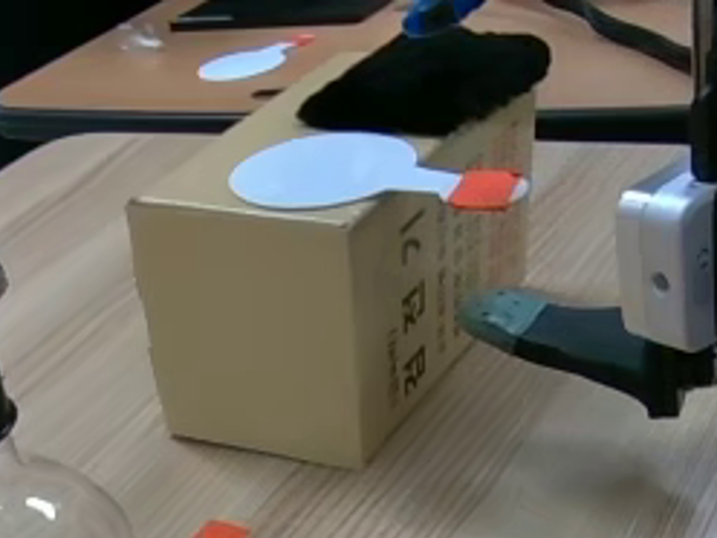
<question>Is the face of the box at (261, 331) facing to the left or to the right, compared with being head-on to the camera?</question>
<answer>left</answer>
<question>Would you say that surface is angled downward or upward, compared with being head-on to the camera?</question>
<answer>down</answer>
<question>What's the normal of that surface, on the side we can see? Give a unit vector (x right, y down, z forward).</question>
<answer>(-0.44, 0.34, -0.83)</answer>
